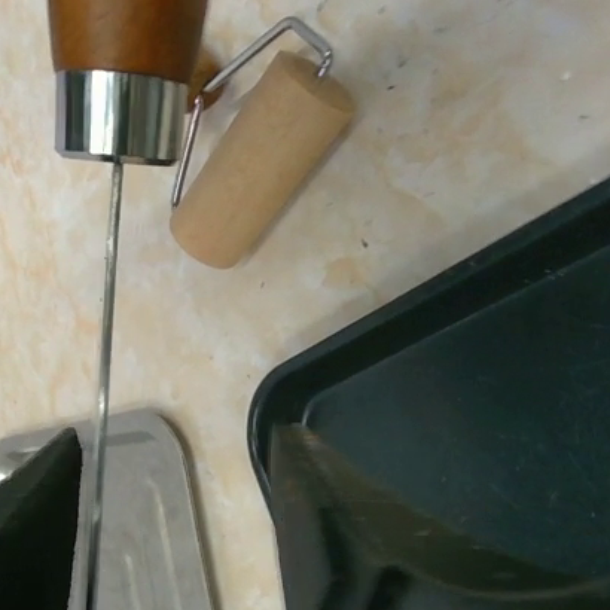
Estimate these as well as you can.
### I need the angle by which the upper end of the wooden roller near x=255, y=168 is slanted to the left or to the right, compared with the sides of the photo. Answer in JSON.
{"direction": "right", "degrees": 35}

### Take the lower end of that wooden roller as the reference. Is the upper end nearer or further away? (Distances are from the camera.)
Nearer.

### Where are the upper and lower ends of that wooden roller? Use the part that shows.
x=323, y=72 and x=193, y=256

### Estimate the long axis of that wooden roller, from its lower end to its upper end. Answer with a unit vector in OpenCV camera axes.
x=0.60, y=-0.67, z=-0.45

